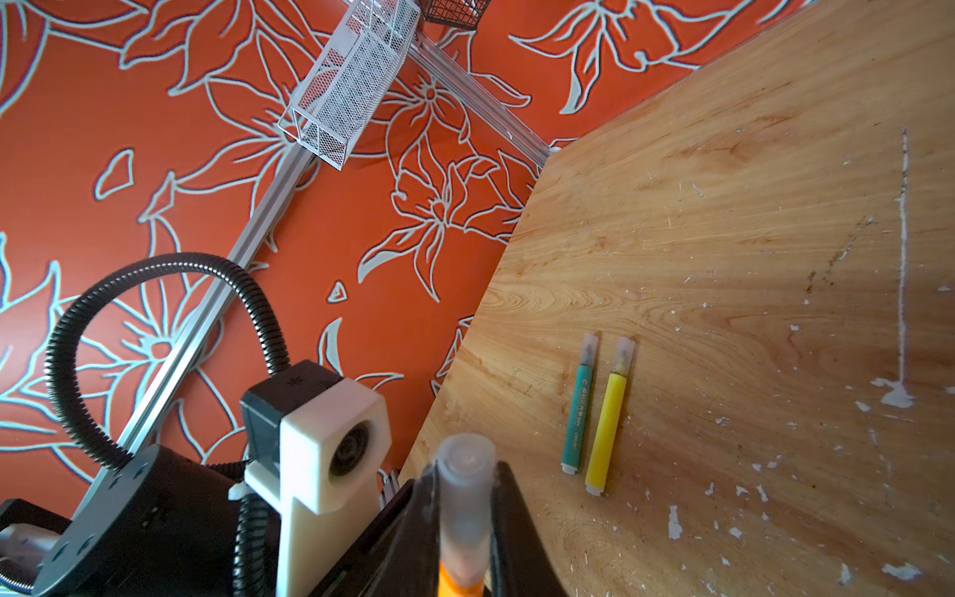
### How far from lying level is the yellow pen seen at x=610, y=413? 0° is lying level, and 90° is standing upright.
0°.

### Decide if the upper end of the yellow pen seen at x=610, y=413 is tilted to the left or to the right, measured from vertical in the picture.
Right.

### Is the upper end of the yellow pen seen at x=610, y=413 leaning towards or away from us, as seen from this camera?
Away.

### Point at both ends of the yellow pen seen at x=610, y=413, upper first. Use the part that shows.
x=627, y=338 and x=591, y=494

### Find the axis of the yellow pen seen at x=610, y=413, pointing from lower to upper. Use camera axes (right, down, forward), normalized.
x=0.37, y=-0.88, z=0.31

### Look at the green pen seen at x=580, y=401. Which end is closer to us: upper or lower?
Lower.

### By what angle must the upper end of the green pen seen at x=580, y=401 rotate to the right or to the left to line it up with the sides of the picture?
Turn it left by 9°.

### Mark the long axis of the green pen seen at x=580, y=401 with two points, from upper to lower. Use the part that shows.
x=591, y=334 and x=569, y=473

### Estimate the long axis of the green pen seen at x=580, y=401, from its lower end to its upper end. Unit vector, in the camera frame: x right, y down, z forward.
x=0.30, y=-0.84, z=0.44

